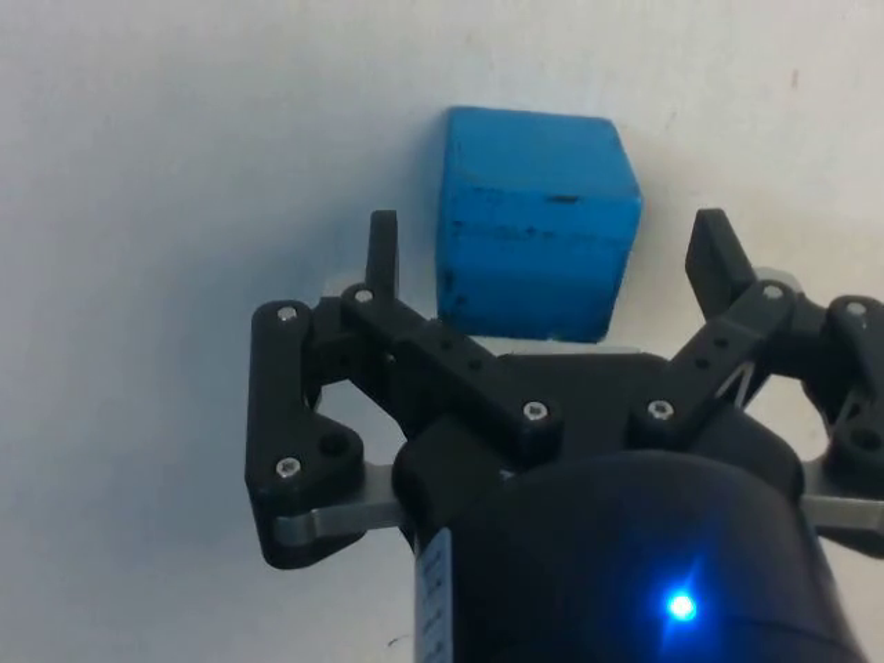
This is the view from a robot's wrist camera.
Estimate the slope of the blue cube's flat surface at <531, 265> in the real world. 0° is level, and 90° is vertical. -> 2 degrees.
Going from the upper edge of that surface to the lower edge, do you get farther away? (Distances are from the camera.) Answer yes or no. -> Yes.
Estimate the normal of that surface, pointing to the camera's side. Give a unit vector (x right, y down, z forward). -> x=-0.02, y=0.59, z=-0.80
